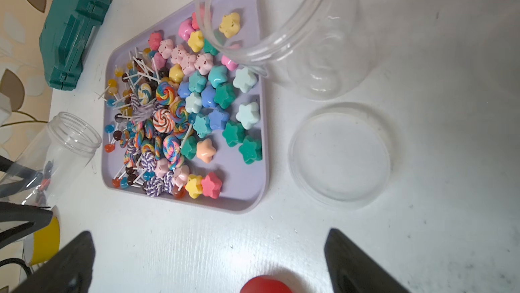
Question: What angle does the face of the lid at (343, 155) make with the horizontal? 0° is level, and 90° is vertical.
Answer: 2 deg

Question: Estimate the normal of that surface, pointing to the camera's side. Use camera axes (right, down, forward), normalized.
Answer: x=-0.41, y=-0.01, z=-0.91

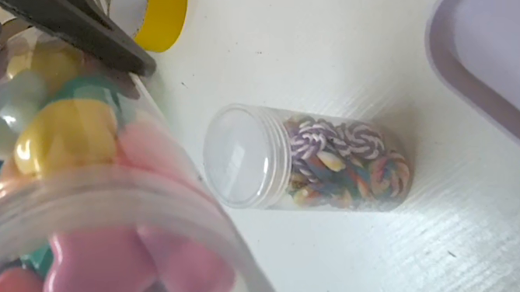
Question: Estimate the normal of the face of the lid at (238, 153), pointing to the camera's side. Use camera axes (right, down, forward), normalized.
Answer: x=-0.65, y=0.04, z=-0.76

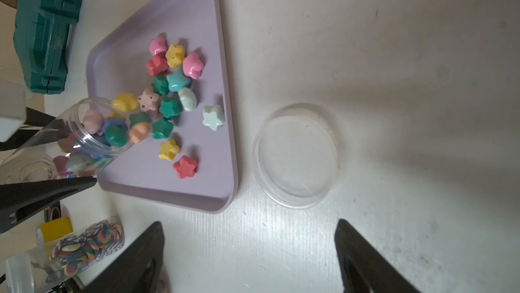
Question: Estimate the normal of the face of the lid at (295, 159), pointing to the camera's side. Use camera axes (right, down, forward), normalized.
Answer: x=-0.49, y=0.16, z=-0.86

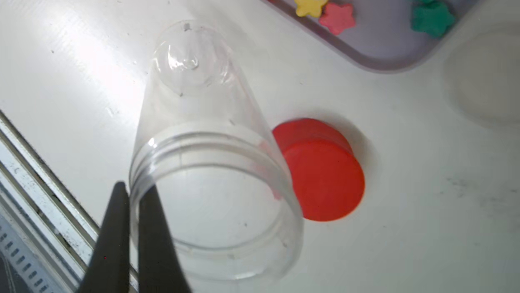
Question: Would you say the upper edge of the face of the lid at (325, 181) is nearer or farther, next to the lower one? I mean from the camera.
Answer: Nearer

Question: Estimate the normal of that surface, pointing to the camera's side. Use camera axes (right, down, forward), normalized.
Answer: x=0.08, y=0.36, z=-0.93

